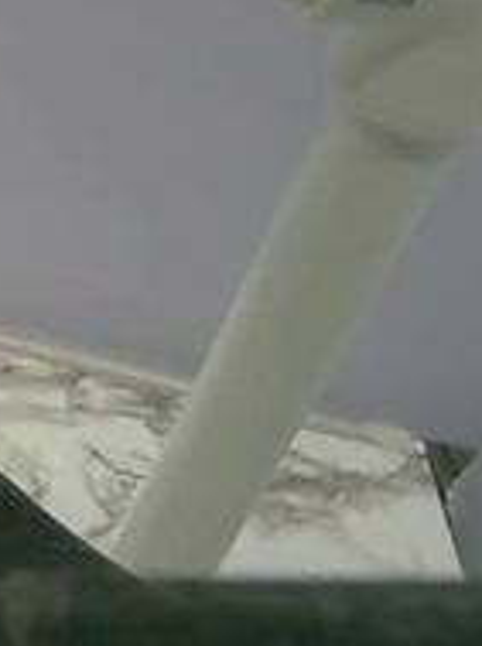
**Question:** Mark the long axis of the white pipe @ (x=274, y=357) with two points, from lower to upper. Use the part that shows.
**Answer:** (x=150, y=579) and (x=399, y=130)

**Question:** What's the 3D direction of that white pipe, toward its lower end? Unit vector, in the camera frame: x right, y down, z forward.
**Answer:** [-0.37, 0.72, 0.58]

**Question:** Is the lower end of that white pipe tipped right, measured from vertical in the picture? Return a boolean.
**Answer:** false

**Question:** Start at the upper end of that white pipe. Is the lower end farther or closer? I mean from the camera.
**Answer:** farther

